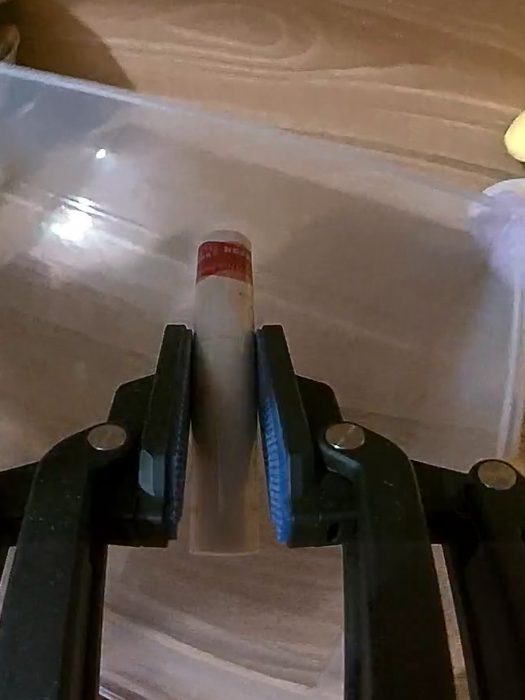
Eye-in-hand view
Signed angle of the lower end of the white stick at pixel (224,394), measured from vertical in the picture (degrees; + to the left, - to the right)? 0
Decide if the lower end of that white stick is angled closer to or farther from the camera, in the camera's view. Closer
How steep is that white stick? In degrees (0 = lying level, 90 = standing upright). 5 degrees
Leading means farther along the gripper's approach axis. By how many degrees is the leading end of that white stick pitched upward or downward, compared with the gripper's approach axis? Up by 39 degrees
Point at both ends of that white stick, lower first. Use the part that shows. (223,554) and (223,232)
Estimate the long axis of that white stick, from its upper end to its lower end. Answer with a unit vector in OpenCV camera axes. [0.04, 0.93, -0.37]
